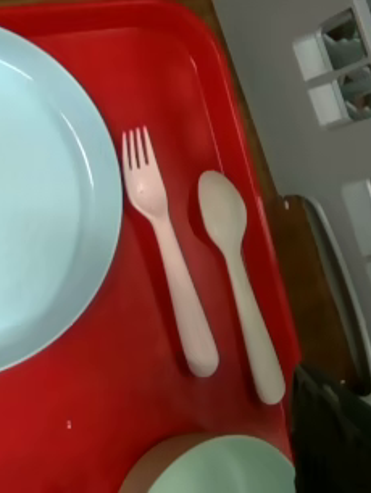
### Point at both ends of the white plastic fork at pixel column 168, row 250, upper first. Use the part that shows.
column 128, row 131 and column 210, row 375

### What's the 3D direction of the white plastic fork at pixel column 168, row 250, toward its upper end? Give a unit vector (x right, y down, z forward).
[-0.31, -0.94, -0.11]

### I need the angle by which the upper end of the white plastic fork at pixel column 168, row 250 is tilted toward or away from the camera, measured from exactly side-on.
7° toward

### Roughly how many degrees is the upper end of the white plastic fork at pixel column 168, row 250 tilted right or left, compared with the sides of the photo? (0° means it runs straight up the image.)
18° left

